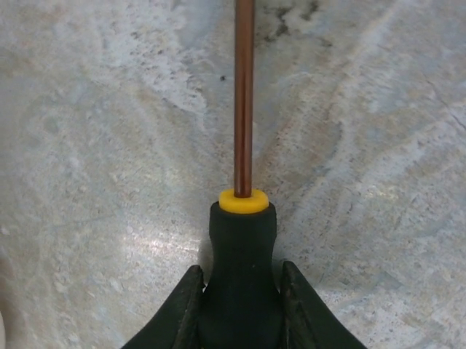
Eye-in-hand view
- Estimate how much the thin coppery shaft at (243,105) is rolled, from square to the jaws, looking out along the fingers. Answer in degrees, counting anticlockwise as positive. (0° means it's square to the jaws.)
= -1
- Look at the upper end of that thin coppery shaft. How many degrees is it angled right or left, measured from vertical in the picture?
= 1° right.
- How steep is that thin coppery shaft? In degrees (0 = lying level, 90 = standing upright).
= 3°.
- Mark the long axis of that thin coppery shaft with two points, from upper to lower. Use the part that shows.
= (245,0) and (241,197)
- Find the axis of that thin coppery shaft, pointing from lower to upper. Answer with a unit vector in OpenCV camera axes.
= (0.01, -0.97, -0.24)
